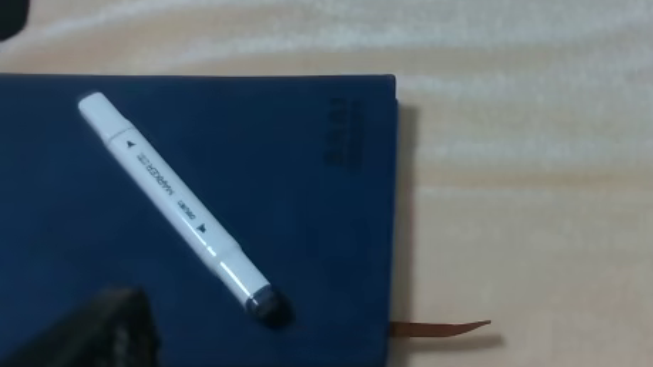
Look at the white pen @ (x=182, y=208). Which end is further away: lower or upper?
upper
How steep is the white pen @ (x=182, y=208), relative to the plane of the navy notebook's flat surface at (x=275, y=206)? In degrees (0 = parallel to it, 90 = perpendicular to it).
1 degree
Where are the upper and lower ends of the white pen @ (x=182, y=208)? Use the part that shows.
(x=84, y=97) and (x=274, y=315)
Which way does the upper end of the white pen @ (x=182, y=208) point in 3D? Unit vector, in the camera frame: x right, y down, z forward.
x=-0.61, y=-0.62, z=0.49
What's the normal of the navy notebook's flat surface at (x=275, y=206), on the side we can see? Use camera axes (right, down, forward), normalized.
x=-0.12, y=-0.53, z=-0.84
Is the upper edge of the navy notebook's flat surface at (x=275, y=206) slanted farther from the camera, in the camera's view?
yes
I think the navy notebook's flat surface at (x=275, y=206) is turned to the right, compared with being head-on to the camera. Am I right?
no
